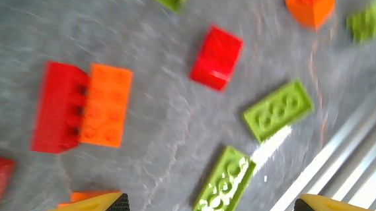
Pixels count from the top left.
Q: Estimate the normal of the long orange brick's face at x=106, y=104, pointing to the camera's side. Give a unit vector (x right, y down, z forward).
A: [0.18, -0.04, -0.98]
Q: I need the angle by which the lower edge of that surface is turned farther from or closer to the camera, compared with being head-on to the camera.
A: Closer by 3 degrees
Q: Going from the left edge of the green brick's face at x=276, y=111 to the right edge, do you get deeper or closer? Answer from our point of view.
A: Deeper
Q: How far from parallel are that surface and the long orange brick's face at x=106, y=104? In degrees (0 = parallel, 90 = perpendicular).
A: 3 degrees
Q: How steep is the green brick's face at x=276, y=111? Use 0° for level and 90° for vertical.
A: 1 degree
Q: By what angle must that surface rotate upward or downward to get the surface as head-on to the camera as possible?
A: Turn it down by 2 degrees
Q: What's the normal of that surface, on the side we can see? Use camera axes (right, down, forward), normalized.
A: [0.12, -0.05, -0.99]
